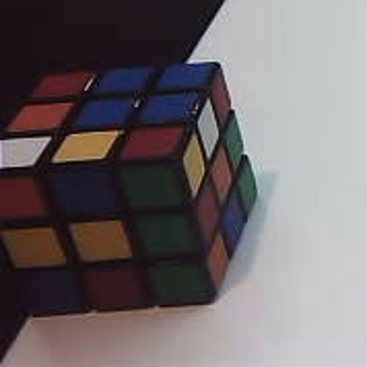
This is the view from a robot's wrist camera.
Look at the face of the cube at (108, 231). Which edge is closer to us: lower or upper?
upper
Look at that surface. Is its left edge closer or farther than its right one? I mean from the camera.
farther
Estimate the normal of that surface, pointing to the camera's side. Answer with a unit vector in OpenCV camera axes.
[-0.23, 0.59, -0.77]
